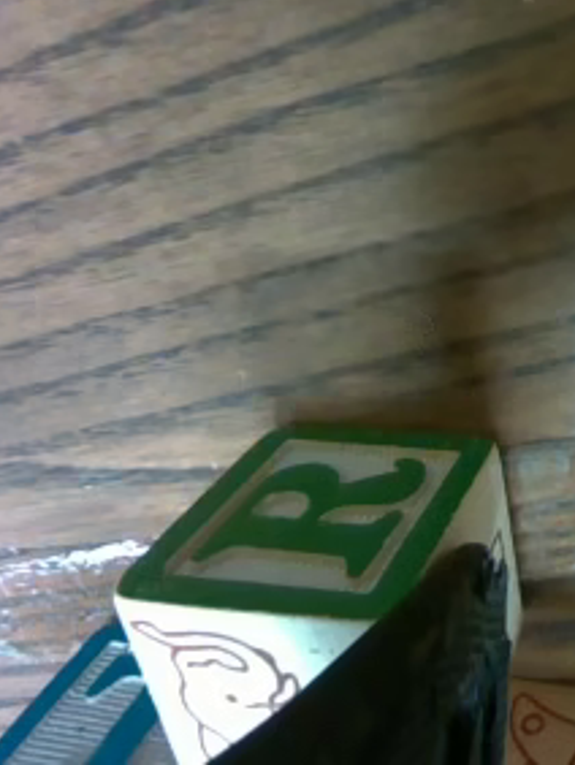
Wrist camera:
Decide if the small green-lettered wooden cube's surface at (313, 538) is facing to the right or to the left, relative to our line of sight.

Left

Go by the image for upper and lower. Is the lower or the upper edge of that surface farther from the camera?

Upper

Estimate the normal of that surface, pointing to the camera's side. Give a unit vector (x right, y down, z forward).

x=-0.24, y=-0.82, z=-0.52

